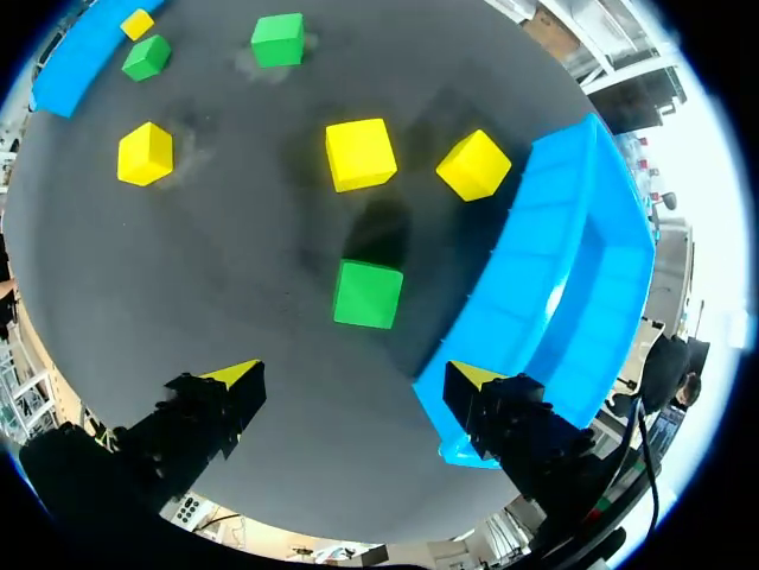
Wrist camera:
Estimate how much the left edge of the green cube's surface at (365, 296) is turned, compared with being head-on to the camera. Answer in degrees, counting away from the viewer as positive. -8
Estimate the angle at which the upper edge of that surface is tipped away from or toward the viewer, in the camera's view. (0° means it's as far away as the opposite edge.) 15° toward the viewer
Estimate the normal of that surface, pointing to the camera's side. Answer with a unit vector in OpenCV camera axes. (0.18, 0.21, -0.96)
